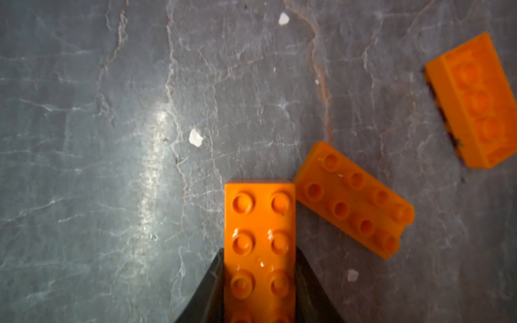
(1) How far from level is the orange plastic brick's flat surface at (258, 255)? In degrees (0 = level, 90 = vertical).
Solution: 8 deg.
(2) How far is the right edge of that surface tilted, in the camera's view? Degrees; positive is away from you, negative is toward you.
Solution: 0
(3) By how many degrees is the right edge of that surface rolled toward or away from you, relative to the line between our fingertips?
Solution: 2 deg toward.
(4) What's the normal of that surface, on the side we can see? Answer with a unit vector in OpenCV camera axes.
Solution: [-0.01, -0.06, -1.00]
